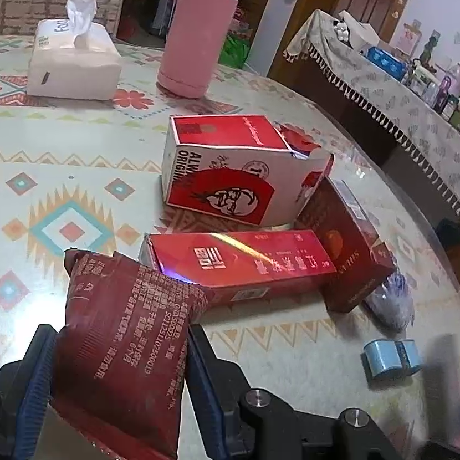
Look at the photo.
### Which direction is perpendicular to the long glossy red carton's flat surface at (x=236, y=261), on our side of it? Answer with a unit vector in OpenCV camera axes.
[0.41, -0.66, -0.63]

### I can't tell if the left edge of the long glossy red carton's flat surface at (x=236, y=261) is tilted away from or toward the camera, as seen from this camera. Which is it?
toward the camera

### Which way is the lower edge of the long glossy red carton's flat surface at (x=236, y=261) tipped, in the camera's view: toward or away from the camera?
toward the camera

